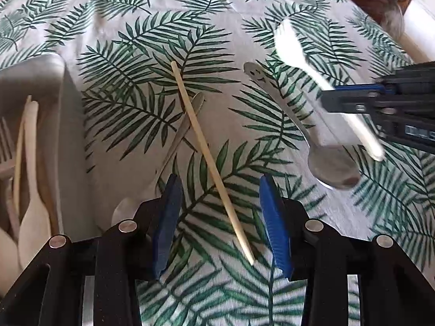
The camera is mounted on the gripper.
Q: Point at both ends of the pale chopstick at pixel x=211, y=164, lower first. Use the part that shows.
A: x=253, y=264 and x=171, y=61
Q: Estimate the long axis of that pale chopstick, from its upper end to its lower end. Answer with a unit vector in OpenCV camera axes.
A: [0.36, 0.86, -0.37]
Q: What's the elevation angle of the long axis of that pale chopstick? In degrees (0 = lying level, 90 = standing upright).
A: 1 degree
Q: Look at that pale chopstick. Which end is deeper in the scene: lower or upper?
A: upper
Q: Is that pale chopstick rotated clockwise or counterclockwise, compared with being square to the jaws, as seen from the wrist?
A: counterclockwise
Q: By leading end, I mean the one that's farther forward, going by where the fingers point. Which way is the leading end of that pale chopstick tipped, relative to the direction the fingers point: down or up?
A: up
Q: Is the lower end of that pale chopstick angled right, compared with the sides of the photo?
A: yes
